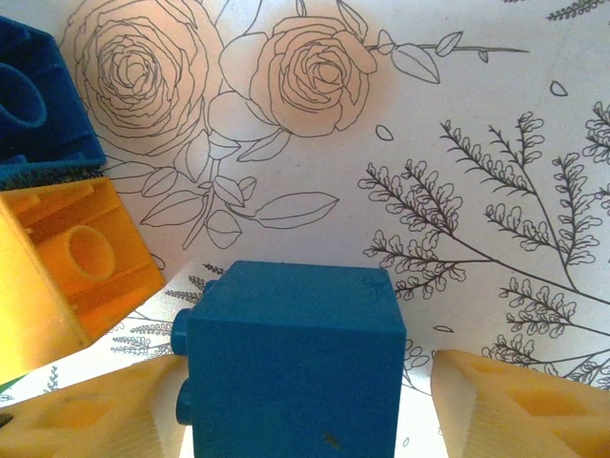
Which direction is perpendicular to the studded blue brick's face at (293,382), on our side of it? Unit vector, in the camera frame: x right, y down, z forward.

[-0.08, 0.22, -0.97]

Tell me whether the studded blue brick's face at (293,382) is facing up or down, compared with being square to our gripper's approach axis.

up

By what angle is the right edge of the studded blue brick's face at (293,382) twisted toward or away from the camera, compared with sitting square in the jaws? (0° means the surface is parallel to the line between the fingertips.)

4 degrees toward the camera

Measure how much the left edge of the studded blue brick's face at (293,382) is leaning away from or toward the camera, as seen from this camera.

7 degrees away from the camera

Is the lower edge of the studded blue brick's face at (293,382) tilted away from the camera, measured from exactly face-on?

yep

